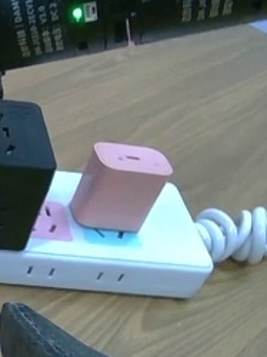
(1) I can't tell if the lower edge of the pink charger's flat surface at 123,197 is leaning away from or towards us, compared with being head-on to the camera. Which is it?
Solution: away from us
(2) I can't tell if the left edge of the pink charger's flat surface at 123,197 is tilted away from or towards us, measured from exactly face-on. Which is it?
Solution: towards us
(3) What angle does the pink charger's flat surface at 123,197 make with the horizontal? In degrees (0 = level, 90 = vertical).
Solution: 86°
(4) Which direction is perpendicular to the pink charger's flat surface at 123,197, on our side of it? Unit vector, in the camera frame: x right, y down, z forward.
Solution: (0.17, 0.70, -0.70)
